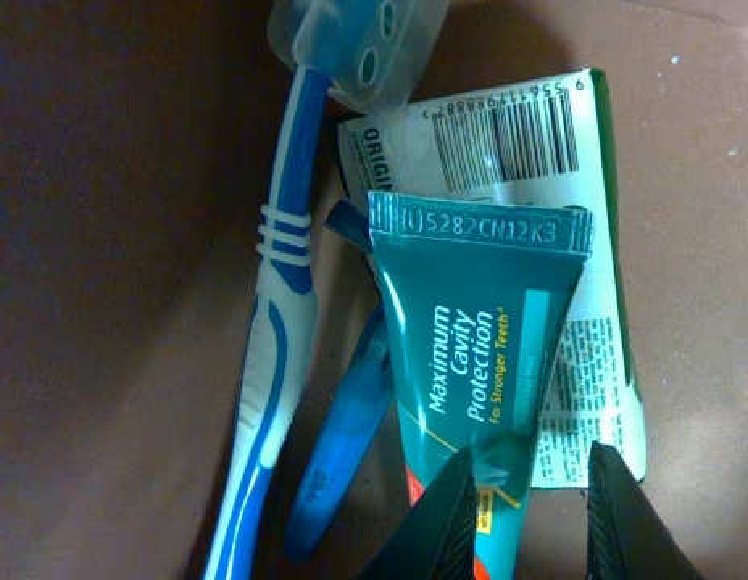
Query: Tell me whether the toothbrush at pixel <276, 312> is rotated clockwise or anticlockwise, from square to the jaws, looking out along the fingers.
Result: clockwise
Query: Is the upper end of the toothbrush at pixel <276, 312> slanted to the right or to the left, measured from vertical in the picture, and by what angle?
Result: right by 8 degrees
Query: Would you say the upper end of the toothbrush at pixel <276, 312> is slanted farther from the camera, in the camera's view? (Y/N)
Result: N
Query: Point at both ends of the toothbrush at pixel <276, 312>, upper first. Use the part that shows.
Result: <310, 67> and <242, 577>
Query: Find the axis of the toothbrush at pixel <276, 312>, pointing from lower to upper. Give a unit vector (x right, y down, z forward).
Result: x=0.17, y=-0.93, z=-0.33
